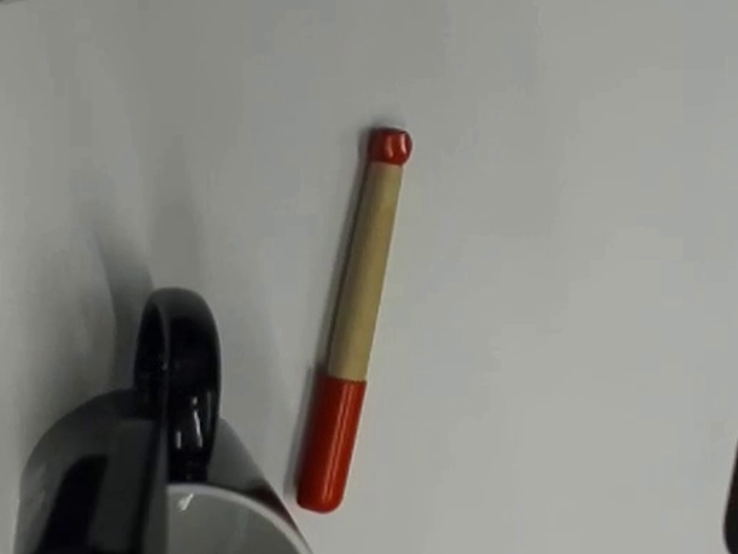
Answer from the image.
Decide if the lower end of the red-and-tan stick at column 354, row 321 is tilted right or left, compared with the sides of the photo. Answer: Left
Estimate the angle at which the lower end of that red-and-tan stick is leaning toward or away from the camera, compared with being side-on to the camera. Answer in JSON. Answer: {"direction": "away", "degrees": 3}
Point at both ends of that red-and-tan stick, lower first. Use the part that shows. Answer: column 315, row 511 and column 393, row 128
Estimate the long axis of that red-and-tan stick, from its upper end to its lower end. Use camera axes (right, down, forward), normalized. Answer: [-0.20, 0.98, 0.00]
